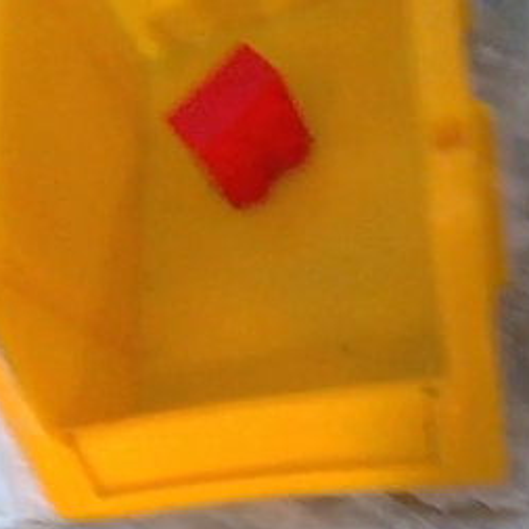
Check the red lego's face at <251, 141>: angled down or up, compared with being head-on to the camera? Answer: Down
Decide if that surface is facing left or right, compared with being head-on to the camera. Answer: Right
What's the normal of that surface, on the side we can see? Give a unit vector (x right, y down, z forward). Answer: [0.46, 0.59, -0.67]
